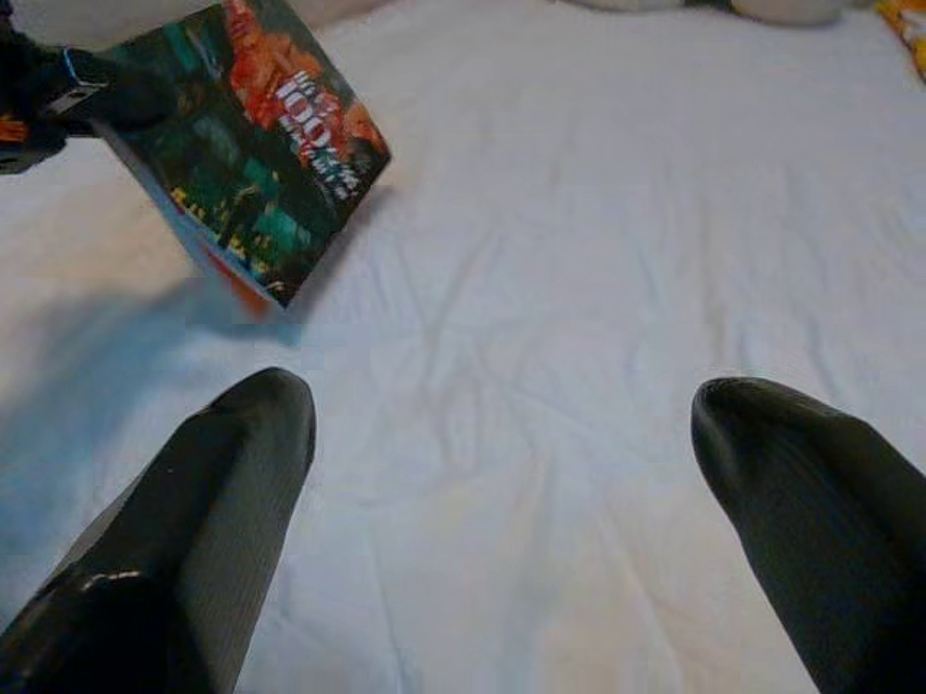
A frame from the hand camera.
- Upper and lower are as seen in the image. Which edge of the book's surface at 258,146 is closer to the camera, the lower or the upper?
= Lower
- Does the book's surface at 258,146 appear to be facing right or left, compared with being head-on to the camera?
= Right
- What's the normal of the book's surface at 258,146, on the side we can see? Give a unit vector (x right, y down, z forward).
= x=0.79, y=-0.17, z=-0.59
